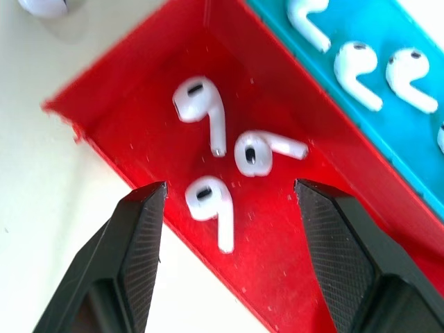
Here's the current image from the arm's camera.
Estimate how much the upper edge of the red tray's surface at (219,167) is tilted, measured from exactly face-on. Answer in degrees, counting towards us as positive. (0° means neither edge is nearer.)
-4

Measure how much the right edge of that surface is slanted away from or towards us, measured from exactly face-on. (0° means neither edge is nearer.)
Away from us by 6°.

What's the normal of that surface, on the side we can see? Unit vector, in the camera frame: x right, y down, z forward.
(0.11, -0.07, -0.99)

